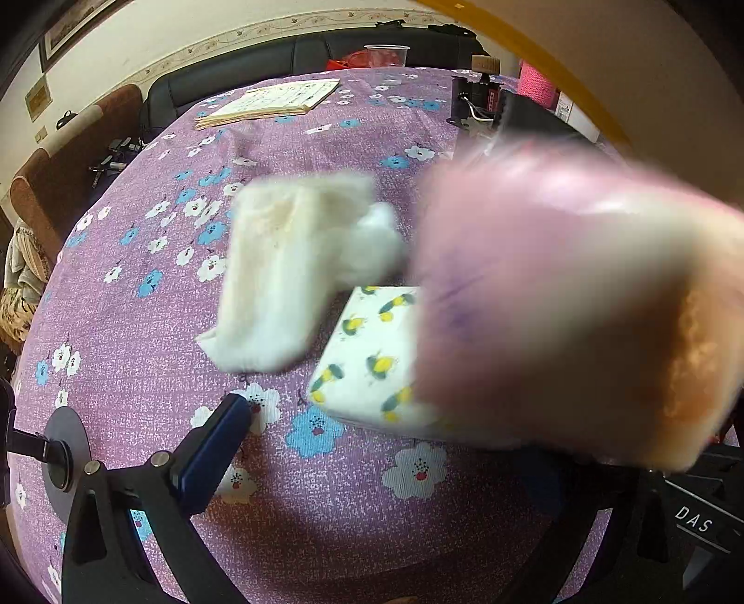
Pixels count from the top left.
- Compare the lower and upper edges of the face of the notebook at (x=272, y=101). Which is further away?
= The upper edge
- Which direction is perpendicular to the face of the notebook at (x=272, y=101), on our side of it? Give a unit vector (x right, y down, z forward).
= x=0.02, y=-0.55, z=-0.83
